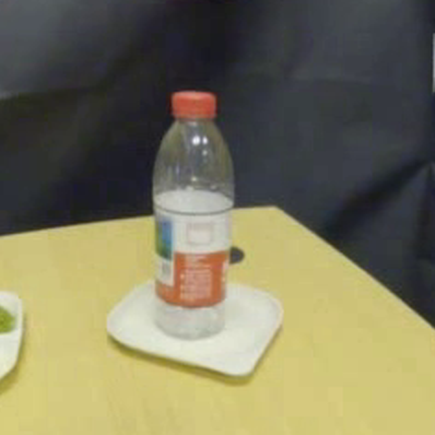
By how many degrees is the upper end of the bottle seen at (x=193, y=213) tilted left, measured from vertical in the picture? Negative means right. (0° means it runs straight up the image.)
-1

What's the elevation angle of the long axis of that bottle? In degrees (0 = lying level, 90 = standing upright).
83 deg

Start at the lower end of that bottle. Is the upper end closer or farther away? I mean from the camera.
Closer

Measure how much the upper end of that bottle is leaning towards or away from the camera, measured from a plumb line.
Away from the camera by 7 deg

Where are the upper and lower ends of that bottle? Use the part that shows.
(x=193, y=91) and (x=188, y=338)

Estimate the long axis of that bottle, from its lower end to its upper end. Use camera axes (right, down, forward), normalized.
(0.05, -0.98, -0.20)

